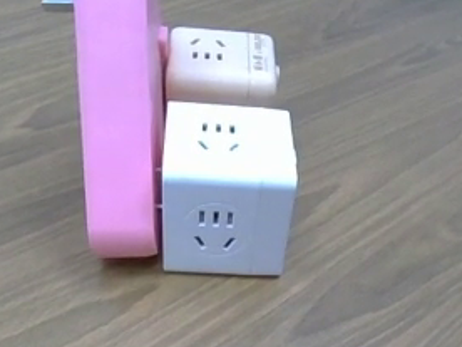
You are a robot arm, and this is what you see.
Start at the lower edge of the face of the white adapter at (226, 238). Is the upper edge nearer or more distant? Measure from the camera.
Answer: Nearer
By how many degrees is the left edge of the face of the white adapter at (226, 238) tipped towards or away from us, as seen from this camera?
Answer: 2° towards us
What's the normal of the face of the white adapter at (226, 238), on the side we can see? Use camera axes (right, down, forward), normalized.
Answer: (0.03, 0.56, -0.83)
